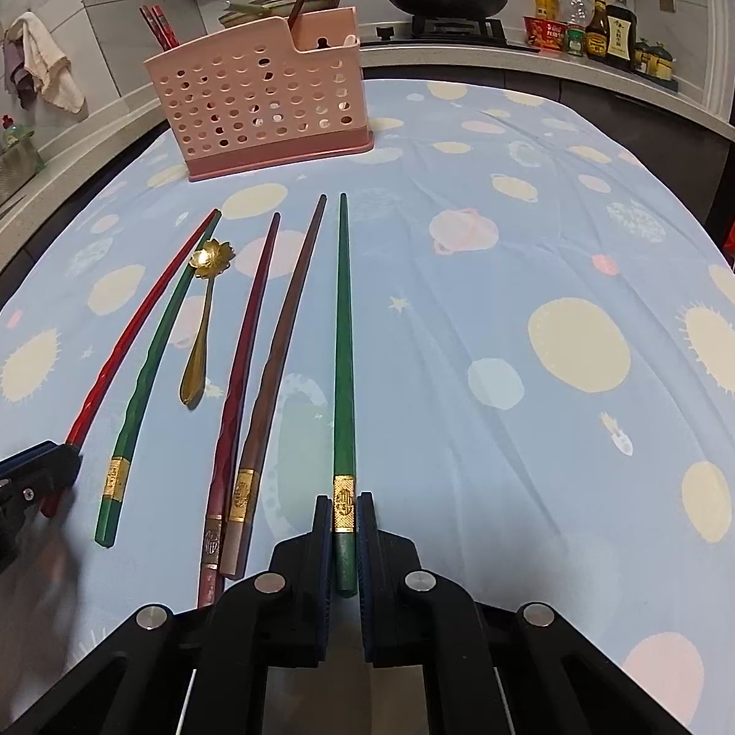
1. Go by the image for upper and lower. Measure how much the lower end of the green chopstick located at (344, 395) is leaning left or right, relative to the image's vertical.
0 deg
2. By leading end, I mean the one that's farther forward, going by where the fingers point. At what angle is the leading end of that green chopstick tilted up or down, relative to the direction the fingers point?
44 deg up
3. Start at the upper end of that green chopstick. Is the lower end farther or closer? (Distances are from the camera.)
closer
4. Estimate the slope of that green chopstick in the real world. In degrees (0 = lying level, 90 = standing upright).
1 deg
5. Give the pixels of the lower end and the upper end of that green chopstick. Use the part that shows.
(345, 597) and (343, 193)
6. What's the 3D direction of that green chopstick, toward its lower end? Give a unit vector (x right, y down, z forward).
[0.04, 0.79, -0.62]
